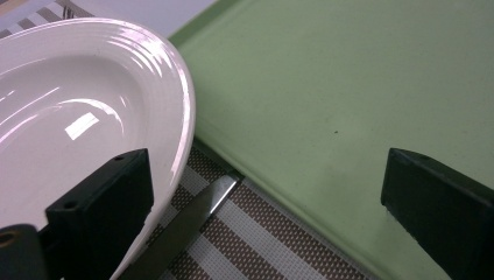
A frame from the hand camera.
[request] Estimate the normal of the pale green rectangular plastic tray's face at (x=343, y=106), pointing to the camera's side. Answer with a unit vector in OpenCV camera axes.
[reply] (-0.12, -0.53, -0.84)
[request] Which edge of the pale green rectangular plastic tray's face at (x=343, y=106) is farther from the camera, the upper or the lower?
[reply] The upper edge.
